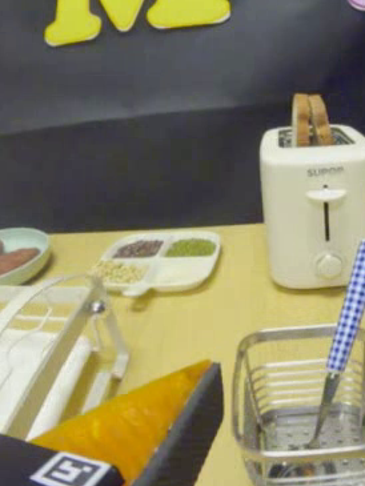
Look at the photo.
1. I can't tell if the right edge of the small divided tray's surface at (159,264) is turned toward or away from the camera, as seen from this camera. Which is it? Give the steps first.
Normal (right, down, forward): x=-0.14, y=-0.91, z=-0.39
Result: toward the camera
